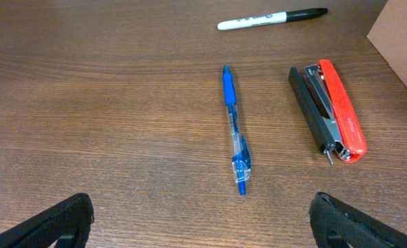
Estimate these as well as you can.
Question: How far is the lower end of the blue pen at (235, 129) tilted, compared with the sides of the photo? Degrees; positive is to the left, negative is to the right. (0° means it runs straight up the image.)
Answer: -9

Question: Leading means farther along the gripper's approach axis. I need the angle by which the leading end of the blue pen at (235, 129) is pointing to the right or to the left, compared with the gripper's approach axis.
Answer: 6° left.

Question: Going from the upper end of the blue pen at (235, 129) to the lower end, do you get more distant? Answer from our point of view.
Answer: No.

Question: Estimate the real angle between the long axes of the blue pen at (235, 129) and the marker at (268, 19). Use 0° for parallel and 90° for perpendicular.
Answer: 86°.

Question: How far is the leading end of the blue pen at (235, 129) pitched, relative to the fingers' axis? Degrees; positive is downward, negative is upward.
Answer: -35

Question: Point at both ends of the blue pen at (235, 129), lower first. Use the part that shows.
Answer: (246, 194) and (224, 65)

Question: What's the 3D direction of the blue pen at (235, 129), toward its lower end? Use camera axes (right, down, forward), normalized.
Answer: x=0.08, y=0.87, z=-0.49

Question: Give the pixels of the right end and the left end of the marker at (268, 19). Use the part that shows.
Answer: (327, 11) and (217, 26)

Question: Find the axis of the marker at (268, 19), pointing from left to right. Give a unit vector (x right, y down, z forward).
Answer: x=0.99, y=-0.09, z=-0.14

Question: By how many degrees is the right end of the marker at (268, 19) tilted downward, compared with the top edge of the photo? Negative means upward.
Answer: -8

